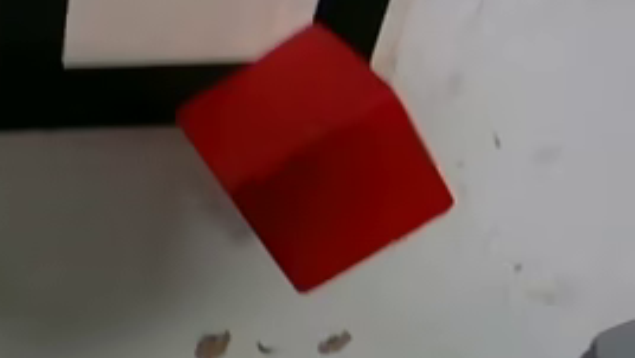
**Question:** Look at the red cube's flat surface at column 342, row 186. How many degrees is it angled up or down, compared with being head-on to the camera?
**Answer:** Down by 22 deg

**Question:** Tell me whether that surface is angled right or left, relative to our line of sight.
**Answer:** Right

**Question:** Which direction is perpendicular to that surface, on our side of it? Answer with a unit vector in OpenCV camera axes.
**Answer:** [0.36, 0.34, -0.87]

